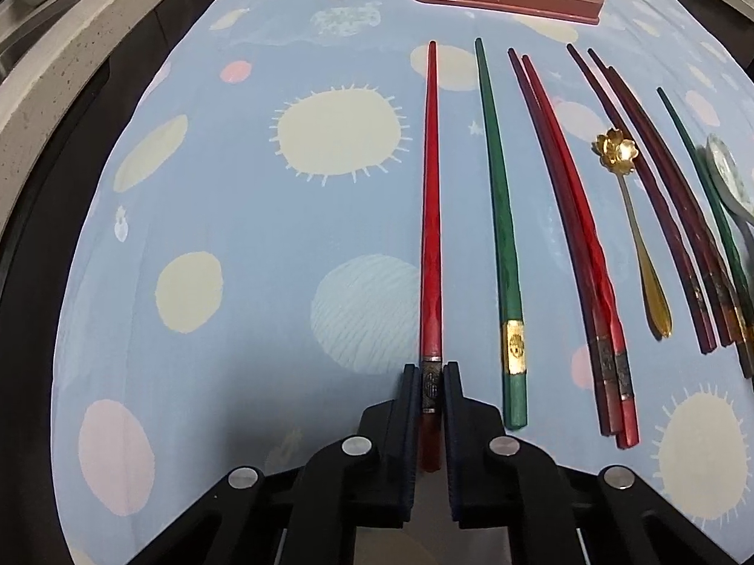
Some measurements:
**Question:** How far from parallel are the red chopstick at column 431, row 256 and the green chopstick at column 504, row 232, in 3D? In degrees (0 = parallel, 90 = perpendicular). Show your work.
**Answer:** Ends: upper column 432, row 41; lower column 430, row 471
Axis, lower to upper (right, down, forward): (0.06, -0.91, 0.40)
Other ends: upper column 476, row 37; lower column 516, row 429
Other axis, lower to upper: (0.07, -0.92, 0.39)
Result: 1°.

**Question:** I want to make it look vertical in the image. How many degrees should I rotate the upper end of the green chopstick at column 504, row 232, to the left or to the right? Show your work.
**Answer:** Ends: upper column 476, row 37; lower column 516, row 429
Result: Turn it to the right by 6°.

